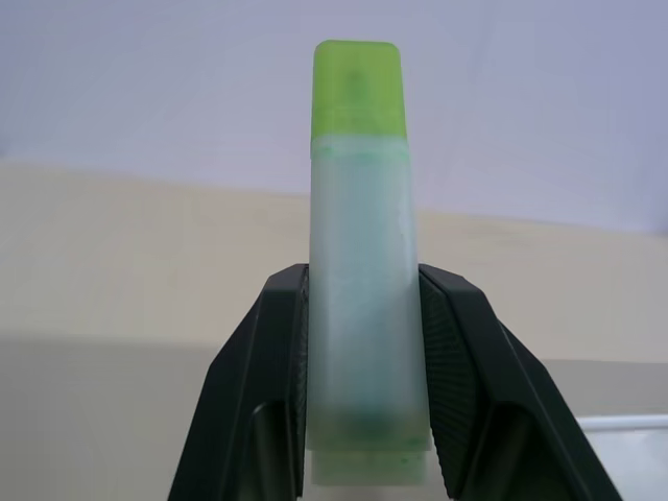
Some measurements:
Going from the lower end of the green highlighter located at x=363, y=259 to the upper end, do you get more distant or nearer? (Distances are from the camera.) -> more distant
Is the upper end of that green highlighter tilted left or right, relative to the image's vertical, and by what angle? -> 2 deg left
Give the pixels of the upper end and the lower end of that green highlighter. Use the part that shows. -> x=353, y=39 and x=372, y=485
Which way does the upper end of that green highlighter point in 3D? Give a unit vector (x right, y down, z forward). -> [-0.01, -0.93, 0.36]
